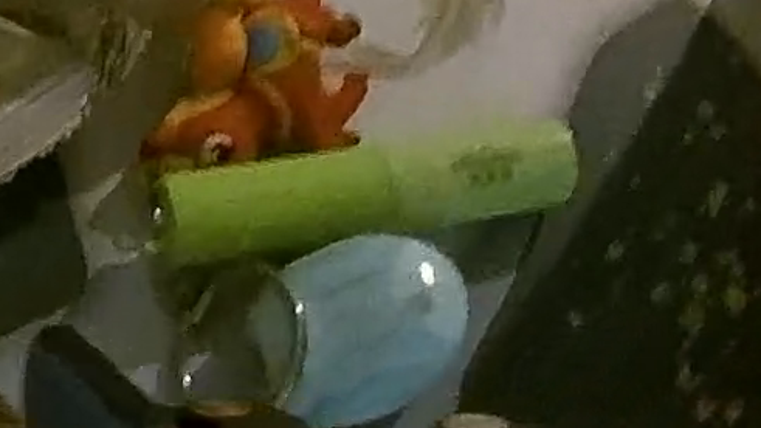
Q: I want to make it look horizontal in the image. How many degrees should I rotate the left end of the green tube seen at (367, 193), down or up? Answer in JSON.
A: {"turn": "up", "degrees": 10}
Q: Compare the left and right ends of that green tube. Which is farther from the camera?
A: Right.
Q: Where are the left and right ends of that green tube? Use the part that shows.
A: (155, 226) and (576, 155)
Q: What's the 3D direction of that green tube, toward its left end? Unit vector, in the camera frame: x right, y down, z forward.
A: (-0.93, 0.14, -0.33)
